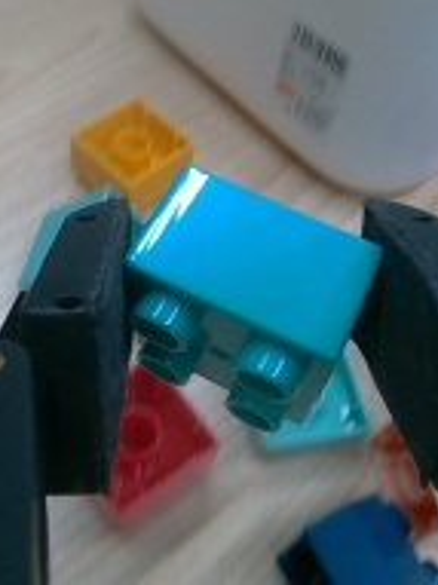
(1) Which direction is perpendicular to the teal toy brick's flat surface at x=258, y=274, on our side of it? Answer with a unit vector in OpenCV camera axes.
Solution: [0.08, -0.44, -0.89]
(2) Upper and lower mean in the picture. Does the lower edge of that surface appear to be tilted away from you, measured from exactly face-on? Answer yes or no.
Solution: No
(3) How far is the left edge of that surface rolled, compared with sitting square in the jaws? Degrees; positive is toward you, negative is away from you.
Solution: 2
